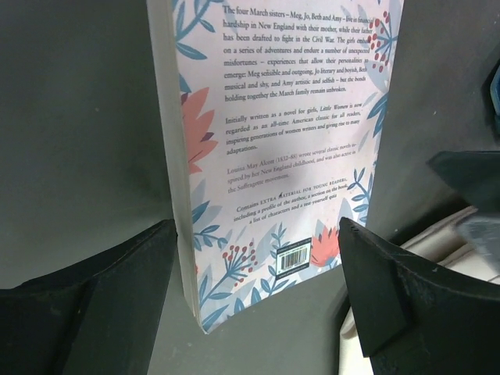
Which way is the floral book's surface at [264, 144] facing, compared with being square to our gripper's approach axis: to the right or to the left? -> right
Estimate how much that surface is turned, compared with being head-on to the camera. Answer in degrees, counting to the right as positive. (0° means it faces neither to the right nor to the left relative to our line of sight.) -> 34
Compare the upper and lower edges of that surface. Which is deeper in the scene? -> lower
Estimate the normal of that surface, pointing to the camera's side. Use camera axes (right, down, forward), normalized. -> [0.51, 0.34, -0.79]
